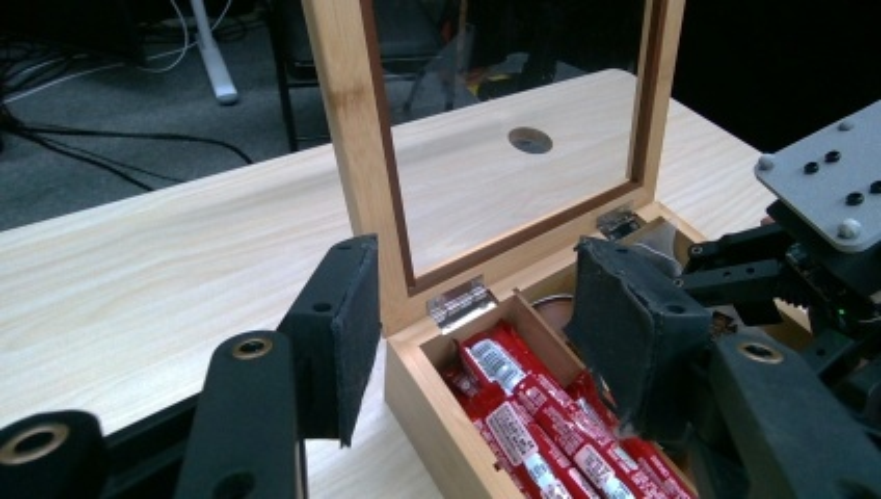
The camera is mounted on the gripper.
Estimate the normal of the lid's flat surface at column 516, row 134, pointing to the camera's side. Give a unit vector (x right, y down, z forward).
x=0.57, y=0.36, z=-0.74

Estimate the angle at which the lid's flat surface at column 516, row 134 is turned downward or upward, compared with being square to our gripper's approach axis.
9° down.

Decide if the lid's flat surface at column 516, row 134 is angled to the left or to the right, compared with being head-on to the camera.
Right.

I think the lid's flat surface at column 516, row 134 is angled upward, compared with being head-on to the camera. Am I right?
No.

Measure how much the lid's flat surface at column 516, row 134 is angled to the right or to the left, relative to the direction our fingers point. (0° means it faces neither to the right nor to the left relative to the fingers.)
35° right.

